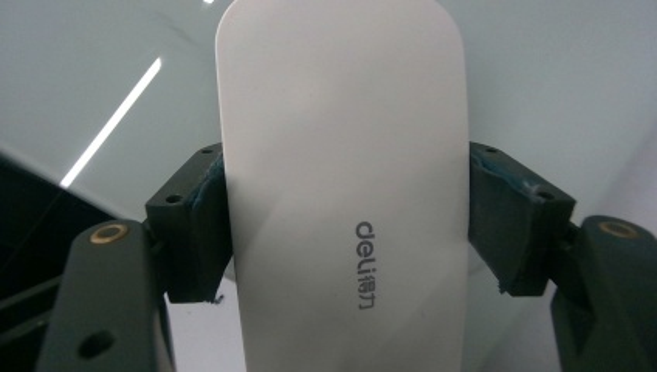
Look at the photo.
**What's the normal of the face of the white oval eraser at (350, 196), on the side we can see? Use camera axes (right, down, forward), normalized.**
(0.10, 0.12, -0.99)

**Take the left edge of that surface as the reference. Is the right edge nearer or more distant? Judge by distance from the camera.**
more distant

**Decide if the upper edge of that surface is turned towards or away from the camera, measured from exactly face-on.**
towards

